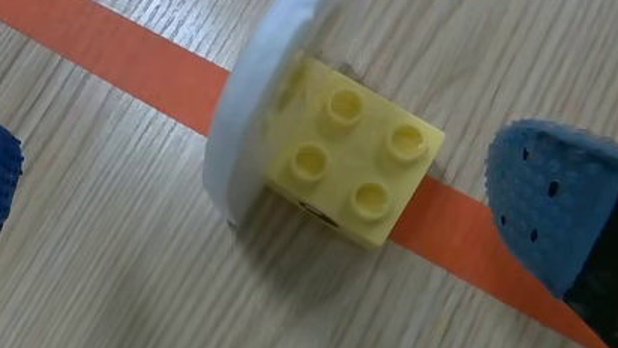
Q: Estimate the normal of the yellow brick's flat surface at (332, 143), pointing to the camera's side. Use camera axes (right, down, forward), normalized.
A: x=0.00, y=-0.15, z=-0.99
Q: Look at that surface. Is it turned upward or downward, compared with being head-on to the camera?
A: Up.
